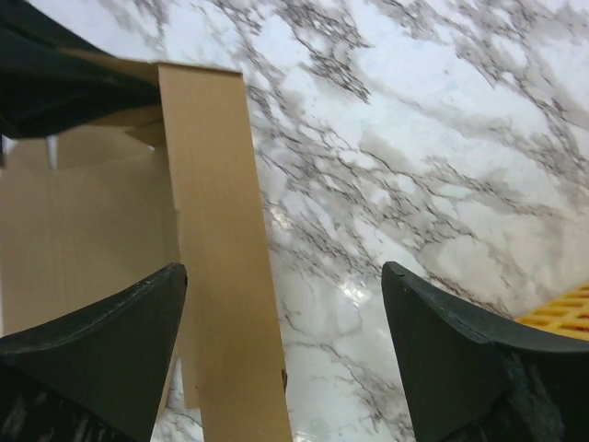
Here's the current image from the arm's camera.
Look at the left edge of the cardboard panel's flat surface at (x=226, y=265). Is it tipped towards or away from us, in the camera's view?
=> towards
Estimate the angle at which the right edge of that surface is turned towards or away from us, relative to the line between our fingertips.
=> 31 degrees away
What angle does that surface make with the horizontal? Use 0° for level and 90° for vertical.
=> 30 degrees
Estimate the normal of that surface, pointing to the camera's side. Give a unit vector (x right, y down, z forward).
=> (0.51, -0.21, -0.84)
